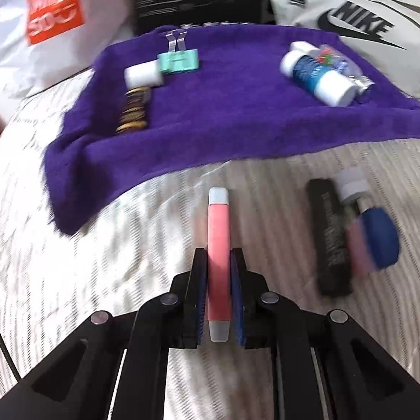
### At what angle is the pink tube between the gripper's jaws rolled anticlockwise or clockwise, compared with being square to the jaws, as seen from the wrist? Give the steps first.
Ends: upper (x=218, y=187); lower (x=219, y=342)
Axis, lower to upper (right, down, forward): [0.01, -0.91, 0.42]
Fingers: [0.02, -0.32, 0.95]
Result: Anticlockwise by 1 degree

